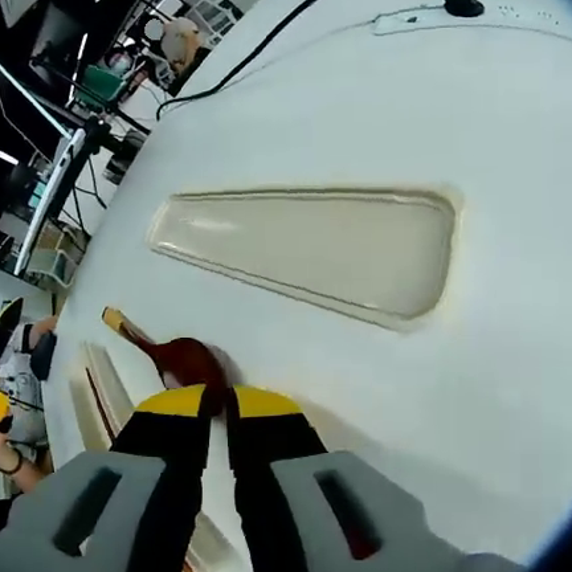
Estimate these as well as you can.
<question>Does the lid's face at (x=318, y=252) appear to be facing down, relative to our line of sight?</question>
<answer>nope</answer>
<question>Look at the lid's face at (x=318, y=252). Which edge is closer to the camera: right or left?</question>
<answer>right</answer>
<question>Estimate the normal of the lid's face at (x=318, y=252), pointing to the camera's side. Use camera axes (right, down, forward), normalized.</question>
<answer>x=-0.55, y=-0.32, z=-0.77</answer>
